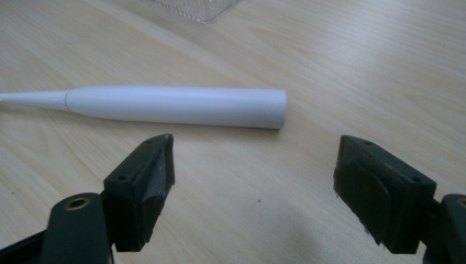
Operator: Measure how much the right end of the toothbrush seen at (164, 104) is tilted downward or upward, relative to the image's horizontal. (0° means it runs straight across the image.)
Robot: Downward by 2°
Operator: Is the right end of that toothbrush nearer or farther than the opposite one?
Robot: Nearer
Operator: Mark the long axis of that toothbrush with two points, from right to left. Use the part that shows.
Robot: (285, 108) and (0, 100)
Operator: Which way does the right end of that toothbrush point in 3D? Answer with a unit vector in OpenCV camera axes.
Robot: (0.99, 0.04, -0.11)
